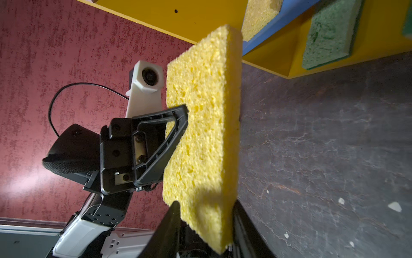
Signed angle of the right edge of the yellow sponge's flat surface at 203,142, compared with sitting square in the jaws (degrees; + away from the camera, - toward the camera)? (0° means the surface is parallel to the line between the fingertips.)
-53
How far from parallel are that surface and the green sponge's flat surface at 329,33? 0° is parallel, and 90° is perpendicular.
28°
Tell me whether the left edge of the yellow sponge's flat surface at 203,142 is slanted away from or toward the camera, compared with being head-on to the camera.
away from the camera
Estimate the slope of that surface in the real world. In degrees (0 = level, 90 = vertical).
27°
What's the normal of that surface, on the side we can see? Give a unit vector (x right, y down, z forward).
x=-0.78, y=-0.01, z=-0.62
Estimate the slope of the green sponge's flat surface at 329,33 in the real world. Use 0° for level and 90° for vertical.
2°
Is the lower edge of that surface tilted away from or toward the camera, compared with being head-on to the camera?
toward the camera
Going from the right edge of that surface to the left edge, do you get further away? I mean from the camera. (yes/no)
yes
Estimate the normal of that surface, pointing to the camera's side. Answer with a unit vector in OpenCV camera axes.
x=-0.96, y=-0.21, z=-0.21
